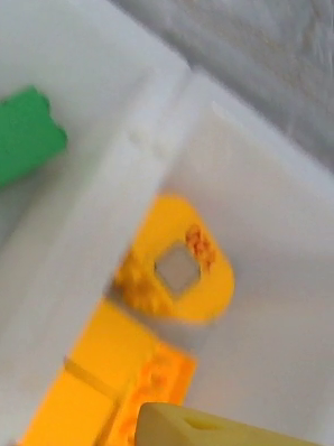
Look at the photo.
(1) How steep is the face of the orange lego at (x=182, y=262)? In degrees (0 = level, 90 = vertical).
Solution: 3 degrees.
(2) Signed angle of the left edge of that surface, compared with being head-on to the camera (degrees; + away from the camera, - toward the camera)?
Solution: -38
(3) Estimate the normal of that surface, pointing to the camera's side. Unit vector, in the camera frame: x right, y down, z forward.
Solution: [0.60, -0.11, -0.80]
